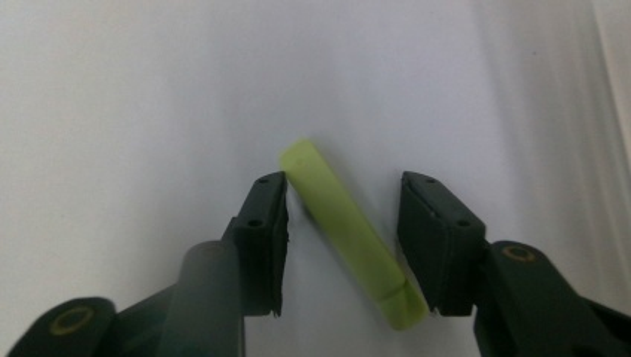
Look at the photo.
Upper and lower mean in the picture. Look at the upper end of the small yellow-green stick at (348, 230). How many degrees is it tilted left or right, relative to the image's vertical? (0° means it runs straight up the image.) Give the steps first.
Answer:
Ends: upper (290, 146); lower (413, 324)
Result: left by 35°
